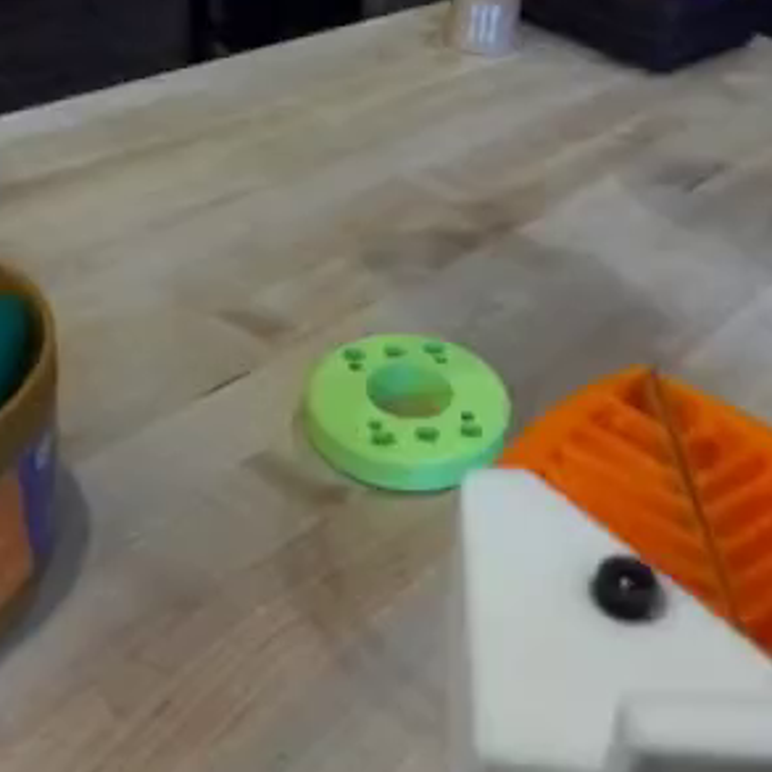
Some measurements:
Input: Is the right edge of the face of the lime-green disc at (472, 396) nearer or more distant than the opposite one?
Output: More distant
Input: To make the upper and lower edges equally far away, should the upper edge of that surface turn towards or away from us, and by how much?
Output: Turn it 50 degrees towards us
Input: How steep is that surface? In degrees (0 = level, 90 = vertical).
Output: 1 degree
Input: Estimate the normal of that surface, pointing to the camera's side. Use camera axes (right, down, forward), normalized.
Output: [0.07, -0.77, -0.63]
